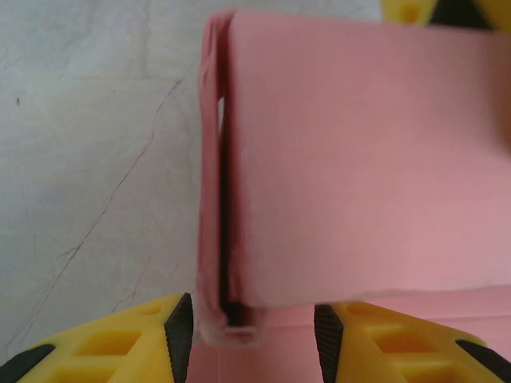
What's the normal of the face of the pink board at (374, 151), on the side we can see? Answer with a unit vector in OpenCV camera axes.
[0.15, -0.16, -0.98]

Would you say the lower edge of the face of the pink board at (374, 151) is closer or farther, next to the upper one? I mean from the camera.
closer

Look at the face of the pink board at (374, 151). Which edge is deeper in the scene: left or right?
the right edge

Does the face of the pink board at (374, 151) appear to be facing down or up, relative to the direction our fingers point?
up

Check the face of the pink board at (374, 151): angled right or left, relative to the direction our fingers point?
right

